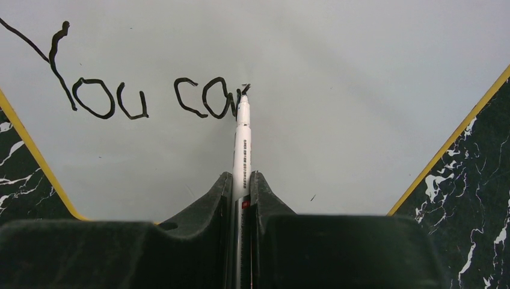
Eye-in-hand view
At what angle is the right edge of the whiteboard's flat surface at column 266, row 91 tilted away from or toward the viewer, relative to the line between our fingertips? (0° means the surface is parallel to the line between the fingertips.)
2 degrees away.

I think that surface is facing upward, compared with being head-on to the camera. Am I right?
No.

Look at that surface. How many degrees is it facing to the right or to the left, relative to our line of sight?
6 degrees right.

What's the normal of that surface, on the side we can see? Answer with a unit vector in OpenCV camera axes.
[0.05, 0.65, -0.76]

